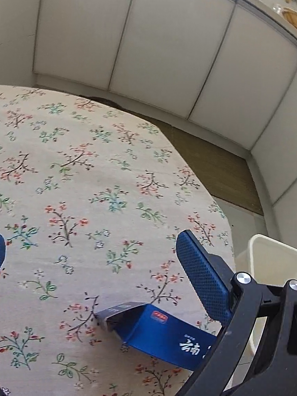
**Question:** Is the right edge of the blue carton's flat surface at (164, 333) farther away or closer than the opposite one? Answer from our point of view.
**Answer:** Farther away.

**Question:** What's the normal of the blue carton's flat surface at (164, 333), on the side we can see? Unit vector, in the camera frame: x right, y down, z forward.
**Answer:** (0.38, -0.54, -0.75)

